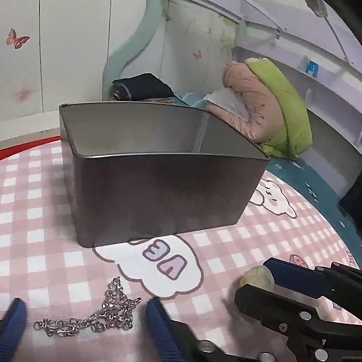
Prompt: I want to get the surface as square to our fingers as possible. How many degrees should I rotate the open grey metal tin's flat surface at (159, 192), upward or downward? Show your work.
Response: Normal (right, down, forward): (0.45, 0.59, -0.67)
Fingers: (-0.40, 0.01, 0.92)
Result: Turn it 37 degrees up.

